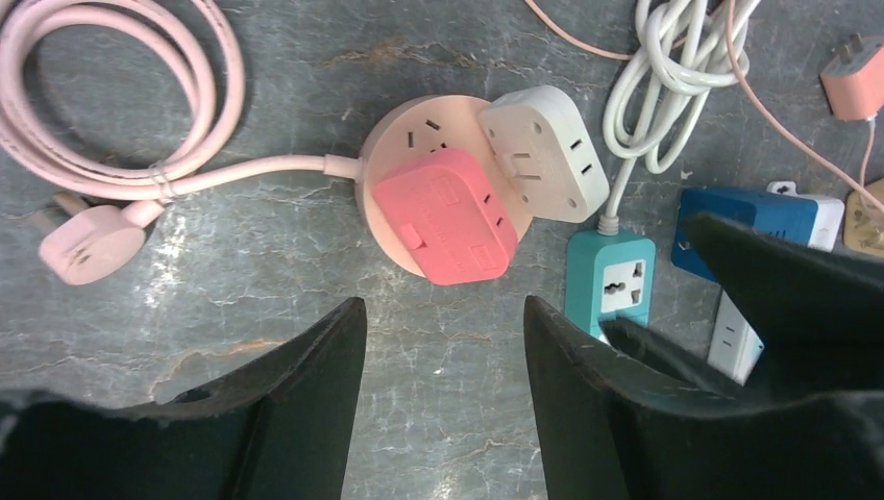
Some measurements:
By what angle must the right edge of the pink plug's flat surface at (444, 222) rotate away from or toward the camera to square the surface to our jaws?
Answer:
Turn it 21° away from the camera
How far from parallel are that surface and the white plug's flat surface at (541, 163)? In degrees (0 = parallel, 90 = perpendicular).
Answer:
30°
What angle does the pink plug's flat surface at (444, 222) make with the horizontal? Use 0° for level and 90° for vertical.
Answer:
46°
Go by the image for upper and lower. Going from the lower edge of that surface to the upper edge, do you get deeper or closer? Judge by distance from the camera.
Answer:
Closer
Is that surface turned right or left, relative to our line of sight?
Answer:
Left
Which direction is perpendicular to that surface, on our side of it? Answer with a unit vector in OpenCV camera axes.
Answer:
[-0.37, 0.62, -0.69]
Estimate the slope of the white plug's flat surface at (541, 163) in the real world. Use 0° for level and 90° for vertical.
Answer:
76°
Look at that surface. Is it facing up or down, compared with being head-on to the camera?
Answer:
Down
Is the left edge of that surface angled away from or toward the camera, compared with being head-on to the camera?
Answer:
Away
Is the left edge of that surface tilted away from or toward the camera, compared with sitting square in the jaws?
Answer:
Away
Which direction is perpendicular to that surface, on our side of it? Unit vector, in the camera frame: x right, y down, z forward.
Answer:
[-0.73, 0.60, -0.33]
